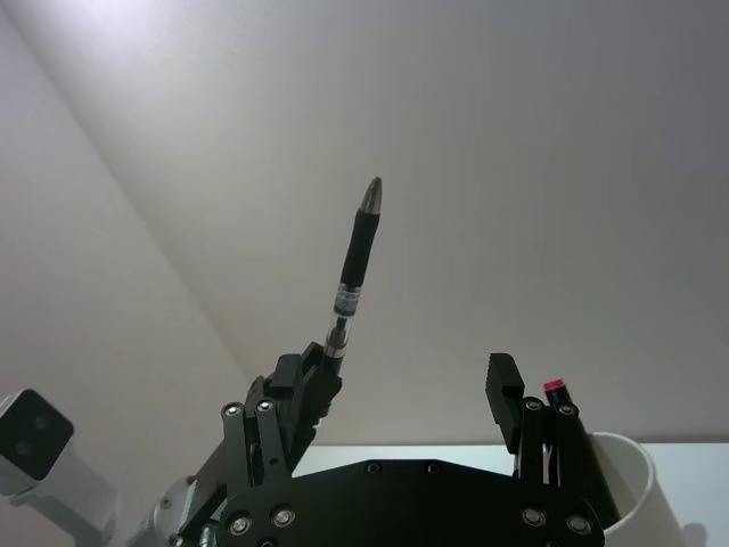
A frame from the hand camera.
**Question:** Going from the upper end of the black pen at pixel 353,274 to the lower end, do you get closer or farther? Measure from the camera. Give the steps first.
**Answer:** Ends: lower 329,371; upper 377,177
Axis, upper to lower (right, down, forward): x=-0.23, y=0.89, z=0.39
Result: farther

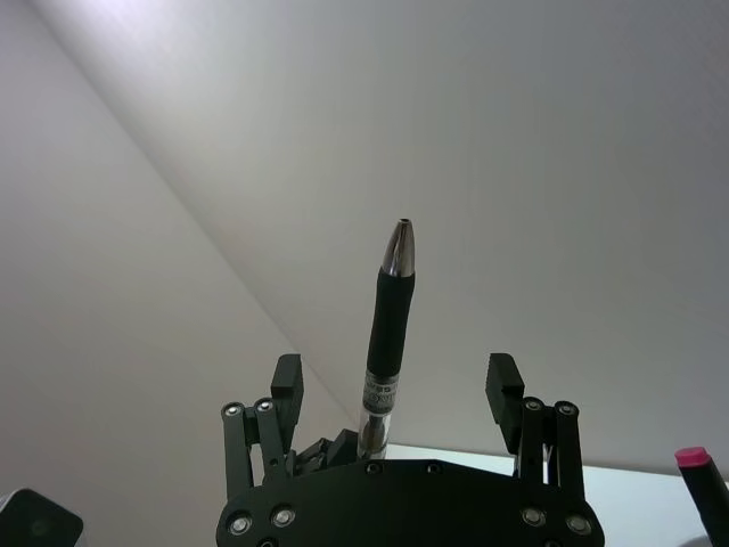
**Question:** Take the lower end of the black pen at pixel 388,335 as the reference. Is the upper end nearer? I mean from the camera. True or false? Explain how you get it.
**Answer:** Ends: upper 406,219; lower 369,459
Axis, lower to upper (right, down, forward): x=0.11, y=-0.91, z=-0.40
Result: true

